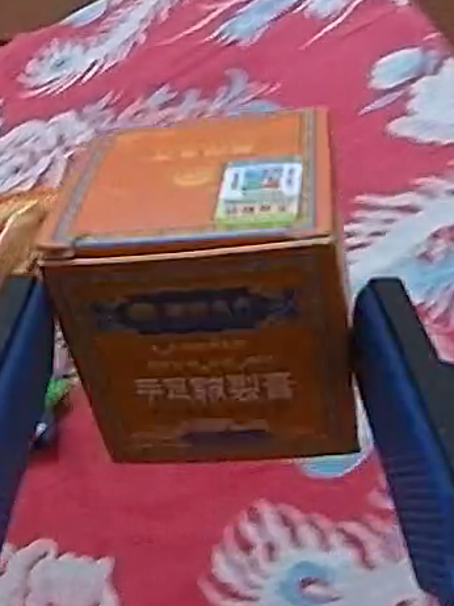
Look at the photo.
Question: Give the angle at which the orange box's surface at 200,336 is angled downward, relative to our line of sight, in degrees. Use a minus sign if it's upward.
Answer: 42

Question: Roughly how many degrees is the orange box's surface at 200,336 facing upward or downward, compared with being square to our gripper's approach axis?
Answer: Down by 10°

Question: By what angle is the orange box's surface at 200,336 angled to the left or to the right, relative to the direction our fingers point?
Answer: Left by 6°

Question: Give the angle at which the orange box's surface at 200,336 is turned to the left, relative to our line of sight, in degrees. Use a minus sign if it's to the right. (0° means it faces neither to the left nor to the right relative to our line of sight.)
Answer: 8

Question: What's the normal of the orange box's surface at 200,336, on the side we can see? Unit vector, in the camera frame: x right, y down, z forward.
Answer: [-0.08, 0.63, -0.77]

